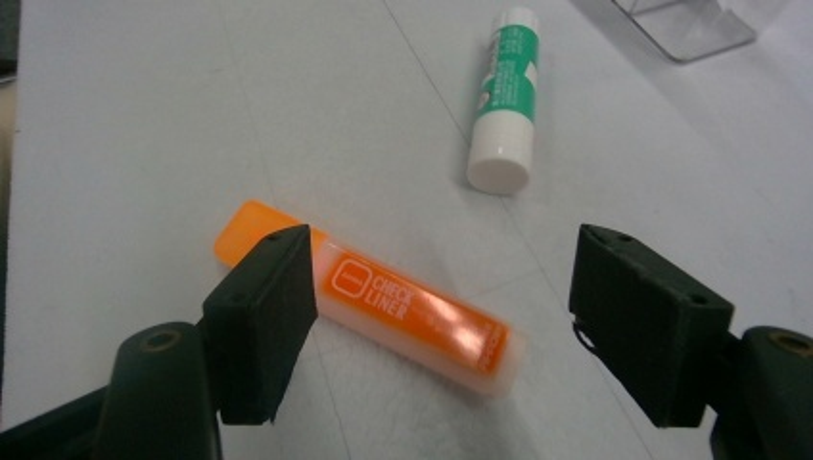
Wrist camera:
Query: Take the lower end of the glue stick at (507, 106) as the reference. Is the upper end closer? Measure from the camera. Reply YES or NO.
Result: NO
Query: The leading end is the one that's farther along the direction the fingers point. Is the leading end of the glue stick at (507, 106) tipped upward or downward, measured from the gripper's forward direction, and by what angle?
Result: 47 degrees up
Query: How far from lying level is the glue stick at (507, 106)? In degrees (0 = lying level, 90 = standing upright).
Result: 2 degrees
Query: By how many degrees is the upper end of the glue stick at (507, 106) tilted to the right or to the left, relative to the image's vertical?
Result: 7 degrees right
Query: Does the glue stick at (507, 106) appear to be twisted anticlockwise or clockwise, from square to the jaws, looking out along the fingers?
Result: clockwise
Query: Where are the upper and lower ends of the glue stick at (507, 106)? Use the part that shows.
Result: (520, 8) and (496, 193)
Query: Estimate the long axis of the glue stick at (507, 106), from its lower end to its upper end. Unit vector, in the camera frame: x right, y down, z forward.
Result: [0.20, -0.89, 0.42]
